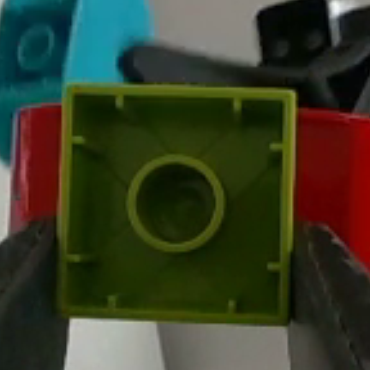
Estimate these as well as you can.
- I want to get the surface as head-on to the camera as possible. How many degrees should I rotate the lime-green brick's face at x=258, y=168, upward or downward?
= turn it down by 4 degrees
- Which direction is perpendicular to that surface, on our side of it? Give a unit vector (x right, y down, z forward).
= (-0.10, -0.04, -0.99)
